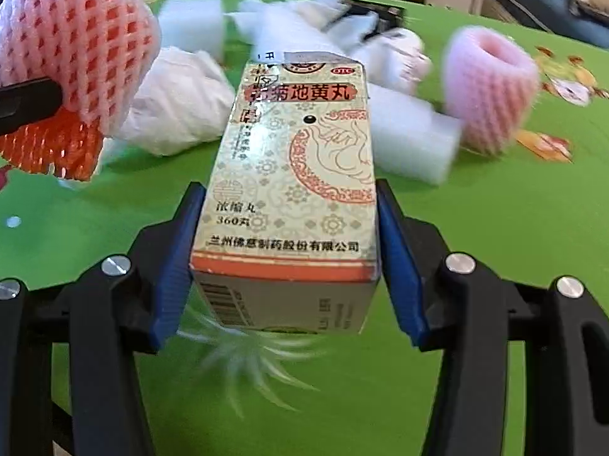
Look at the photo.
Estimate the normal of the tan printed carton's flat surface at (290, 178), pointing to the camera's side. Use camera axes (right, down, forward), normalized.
(-0.03, -0.53, -0.85)
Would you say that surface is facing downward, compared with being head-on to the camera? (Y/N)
N
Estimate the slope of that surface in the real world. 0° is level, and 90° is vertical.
7°
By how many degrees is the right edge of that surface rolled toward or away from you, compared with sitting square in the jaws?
3° toward
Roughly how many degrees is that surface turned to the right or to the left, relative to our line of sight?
4° left
